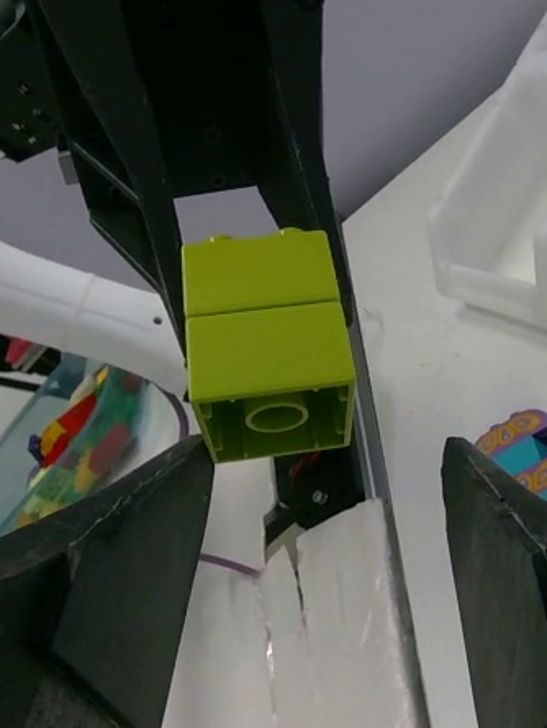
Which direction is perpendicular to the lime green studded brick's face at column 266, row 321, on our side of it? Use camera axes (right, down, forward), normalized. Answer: x=-0.07, y=-0.52, z=-0.85
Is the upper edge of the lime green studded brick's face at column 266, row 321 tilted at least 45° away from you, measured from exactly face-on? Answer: no
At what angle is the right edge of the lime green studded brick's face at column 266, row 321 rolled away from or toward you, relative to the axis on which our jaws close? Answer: away from me by 2°
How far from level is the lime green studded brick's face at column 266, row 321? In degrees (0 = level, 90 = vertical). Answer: 45°
